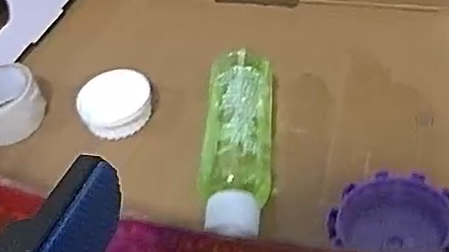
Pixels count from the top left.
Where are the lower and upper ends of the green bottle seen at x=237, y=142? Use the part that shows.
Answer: x=233, y=235 and x=242, y=49
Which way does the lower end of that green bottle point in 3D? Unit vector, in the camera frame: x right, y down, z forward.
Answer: x=-0.06, y=0.79, z=-0.61
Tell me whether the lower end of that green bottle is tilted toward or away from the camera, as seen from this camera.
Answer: Toward the camera.
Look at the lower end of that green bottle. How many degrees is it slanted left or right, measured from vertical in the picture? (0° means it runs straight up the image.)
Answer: 3 deg left.
